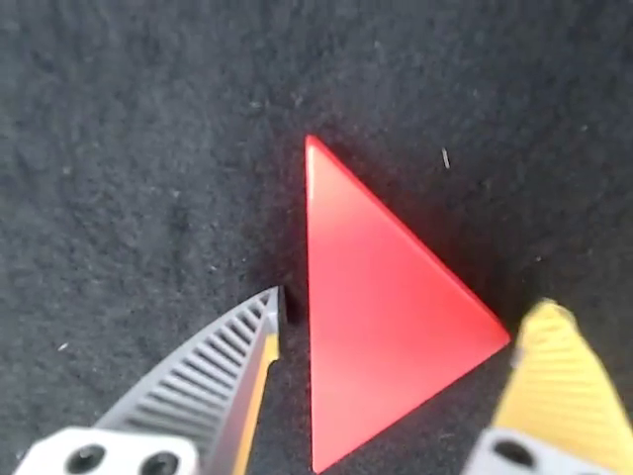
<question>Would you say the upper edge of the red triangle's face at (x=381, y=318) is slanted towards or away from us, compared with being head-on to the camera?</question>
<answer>Towards.</answer>
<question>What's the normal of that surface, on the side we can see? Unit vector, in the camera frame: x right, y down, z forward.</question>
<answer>x=0.01, y=0.38, z=-0.92</answer>
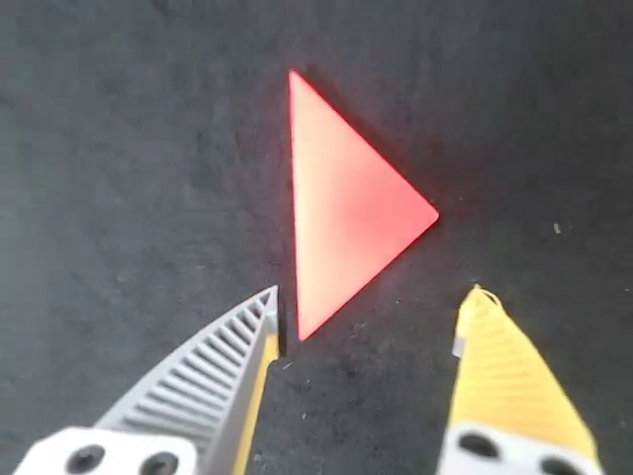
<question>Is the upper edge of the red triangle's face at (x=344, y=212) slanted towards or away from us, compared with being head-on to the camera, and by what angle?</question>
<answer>12° towards.</answer>
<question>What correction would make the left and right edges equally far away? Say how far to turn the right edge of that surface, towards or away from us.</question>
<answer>0°.</answer>
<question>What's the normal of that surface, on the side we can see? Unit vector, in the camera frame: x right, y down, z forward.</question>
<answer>x=-0.06, y=0.26, z=-0.96</answer>
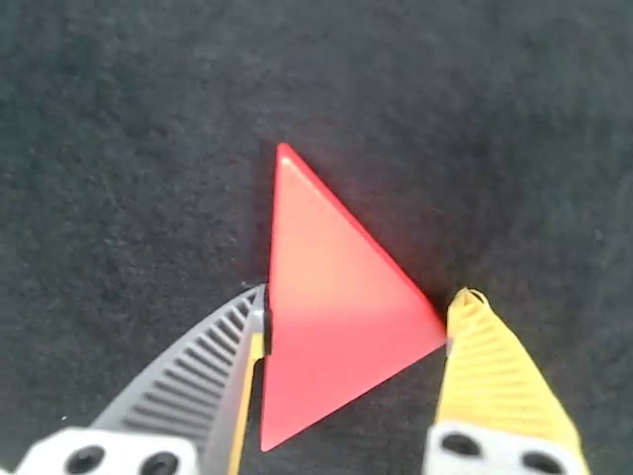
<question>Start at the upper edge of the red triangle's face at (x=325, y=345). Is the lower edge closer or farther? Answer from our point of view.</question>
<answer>Farther.</answer>
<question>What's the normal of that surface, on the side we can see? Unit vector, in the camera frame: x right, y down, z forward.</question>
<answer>x=-0.06, y=0.51, z=-0.86</answer>
